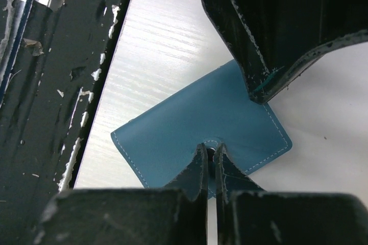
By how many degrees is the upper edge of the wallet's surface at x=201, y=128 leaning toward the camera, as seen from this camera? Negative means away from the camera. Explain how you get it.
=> Normal (right, down, forward): [-0.06, 0.01, -1.00]
Result: 2
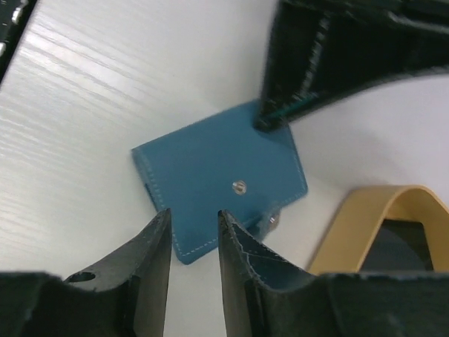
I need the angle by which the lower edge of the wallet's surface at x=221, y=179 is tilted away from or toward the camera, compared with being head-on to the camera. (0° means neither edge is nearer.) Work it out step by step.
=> Normal (right, down, forward): [0.43, -0.07, -0.90]
Result: 2° toward the camera
